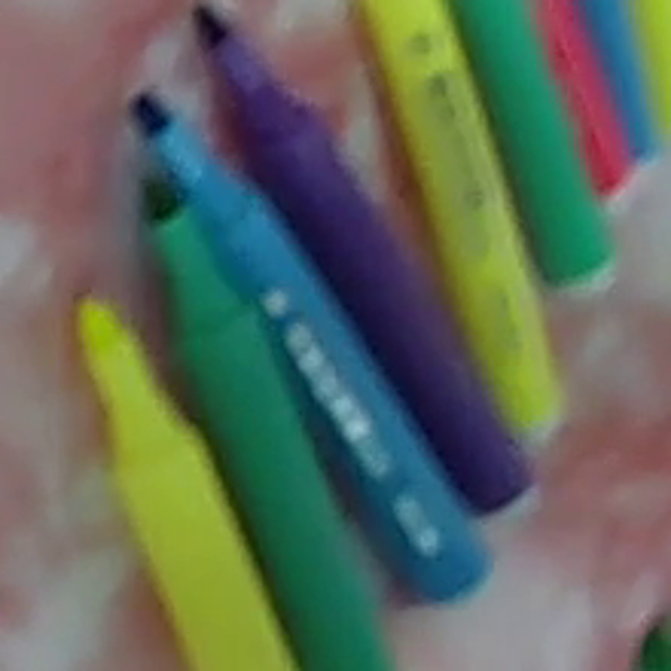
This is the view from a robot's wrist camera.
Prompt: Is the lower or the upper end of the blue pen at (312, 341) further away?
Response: Lower.

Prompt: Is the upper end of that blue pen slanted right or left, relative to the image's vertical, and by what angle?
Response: Left by 32 degrees.

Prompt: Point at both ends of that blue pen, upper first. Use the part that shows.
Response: (146, 90) and (464, 596)

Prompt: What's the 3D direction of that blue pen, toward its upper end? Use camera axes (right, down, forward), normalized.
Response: x=-0.49, y=-0.73, z=-0.48

